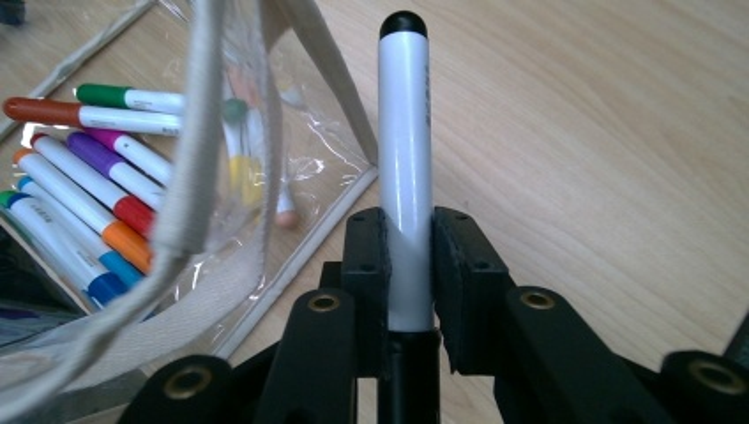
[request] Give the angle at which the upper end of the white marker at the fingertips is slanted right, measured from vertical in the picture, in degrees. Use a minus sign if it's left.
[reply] -1
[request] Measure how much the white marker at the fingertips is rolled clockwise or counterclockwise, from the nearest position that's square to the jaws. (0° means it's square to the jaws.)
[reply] 0°
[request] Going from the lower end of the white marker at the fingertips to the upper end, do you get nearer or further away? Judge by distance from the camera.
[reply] further away
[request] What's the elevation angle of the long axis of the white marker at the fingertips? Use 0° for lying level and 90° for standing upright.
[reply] 5°
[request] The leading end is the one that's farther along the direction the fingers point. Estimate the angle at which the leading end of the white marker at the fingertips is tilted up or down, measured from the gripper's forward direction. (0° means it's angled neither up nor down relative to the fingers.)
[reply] up by 63°
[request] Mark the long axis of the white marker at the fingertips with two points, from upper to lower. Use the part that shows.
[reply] (x=406, y=12) and (x=409, y=331)
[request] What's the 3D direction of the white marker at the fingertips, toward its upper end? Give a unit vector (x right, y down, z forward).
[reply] (0.00, -0.99, 0.15)
